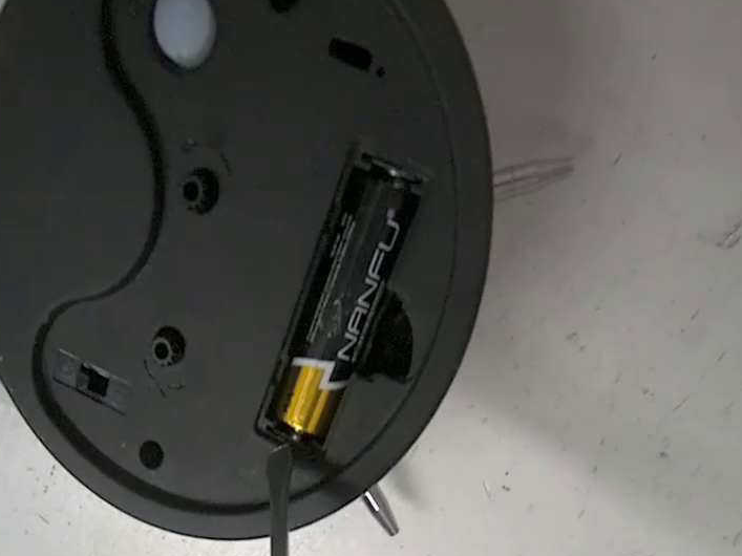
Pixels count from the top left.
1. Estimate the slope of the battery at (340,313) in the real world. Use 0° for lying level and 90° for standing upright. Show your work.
Ends: lower (296,440); upper (391,165)
Axis, upper to lower (right, down, forward): (-0.35, 0.94, -0.01)
Up: (-0.08, -0.04, -1.00)
Result: 0°
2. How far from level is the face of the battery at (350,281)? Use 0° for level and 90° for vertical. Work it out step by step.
Normal (right, down, forward): (-0.08, -0.04, -1.00)
Up: (-0.08, -0.04, -1.00)
Result: 0°
